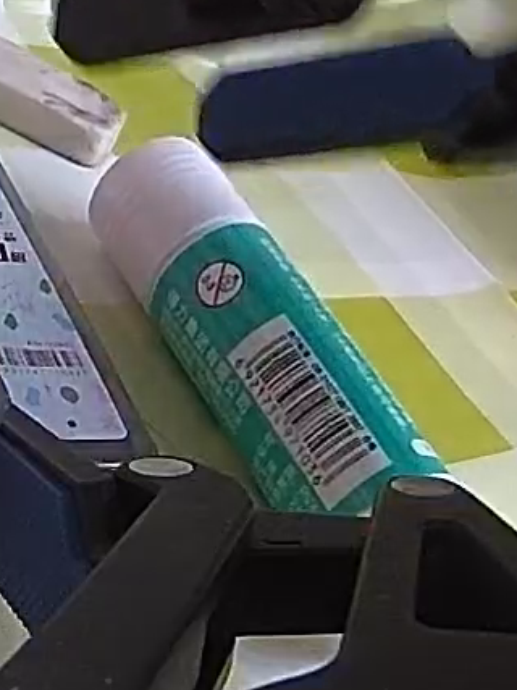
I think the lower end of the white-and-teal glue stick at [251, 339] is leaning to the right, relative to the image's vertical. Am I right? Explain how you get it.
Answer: Ends: lower [371, 529]; upper [121, 153]
Result: Yes.
